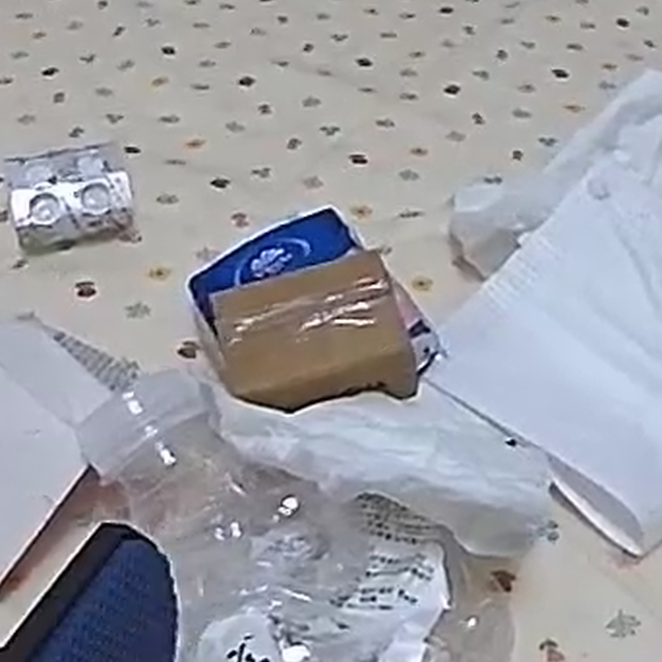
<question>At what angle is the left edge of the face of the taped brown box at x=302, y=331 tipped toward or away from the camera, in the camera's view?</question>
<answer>away from the camera by 5°</answer>
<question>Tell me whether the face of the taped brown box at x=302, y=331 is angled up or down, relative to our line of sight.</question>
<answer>up</answer>
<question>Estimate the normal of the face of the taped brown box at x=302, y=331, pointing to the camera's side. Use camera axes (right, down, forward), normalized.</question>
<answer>[-0.06, -0.49, -0.87]</answer>
